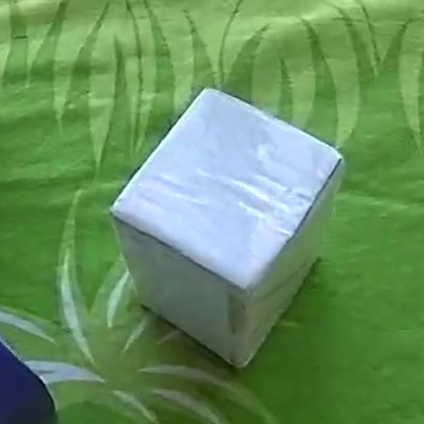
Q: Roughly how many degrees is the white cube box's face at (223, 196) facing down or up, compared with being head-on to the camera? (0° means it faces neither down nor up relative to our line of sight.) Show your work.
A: Normal (right, down, forward): x=-0.01, y=-0.53, z=-0.85
Result: up by 33 degrees
